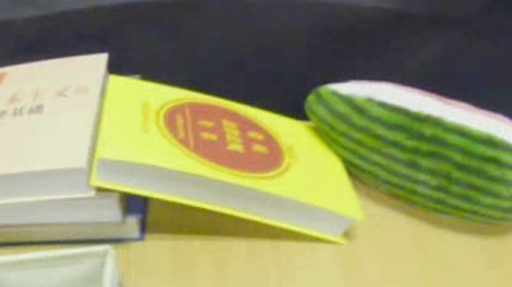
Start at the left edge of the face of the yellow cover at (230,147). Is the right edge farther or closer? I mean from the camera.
farther
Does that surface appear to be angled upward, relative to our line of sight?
yep
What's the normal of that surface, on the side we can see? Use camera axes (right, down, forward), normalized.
x=0.40, y=-0.78, z=-0.48
